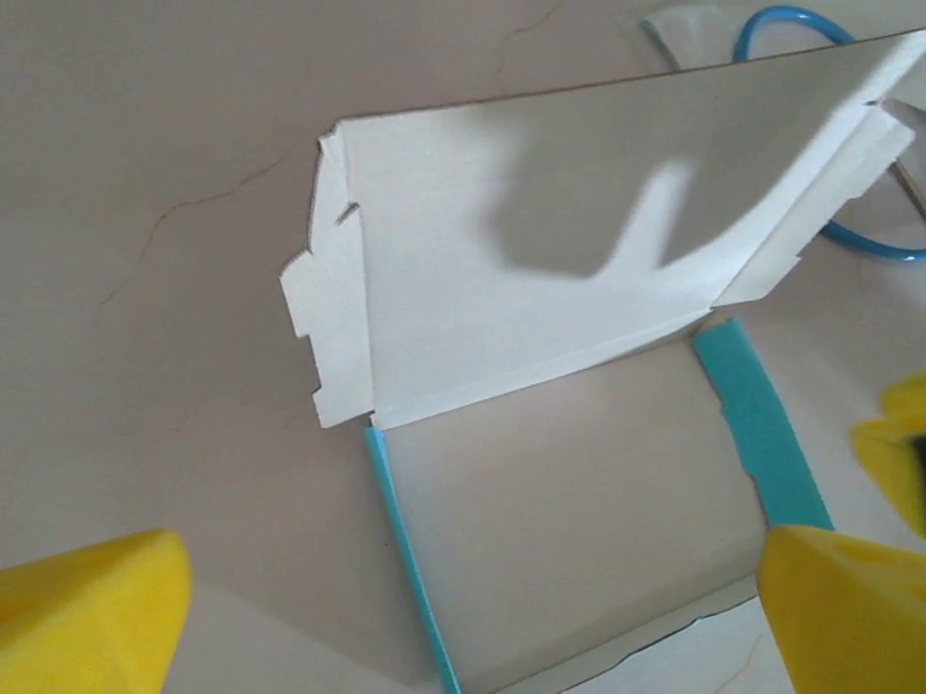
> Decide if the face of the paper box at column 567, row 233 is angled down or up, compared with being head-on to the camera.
Down.
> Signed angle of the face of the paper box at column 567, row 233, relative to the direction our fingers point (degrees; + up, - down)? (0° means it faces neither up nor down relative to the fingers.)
-36
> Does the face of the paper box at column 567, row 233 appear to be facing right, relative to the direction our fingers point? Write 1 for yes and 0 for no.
1
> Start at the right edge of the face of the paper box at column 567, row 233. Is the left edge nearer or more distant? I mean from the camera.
Nearer.
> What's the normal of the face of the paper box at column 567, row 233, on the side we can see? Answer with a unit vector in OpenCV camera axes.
(0.35, 0.82, -0.45)
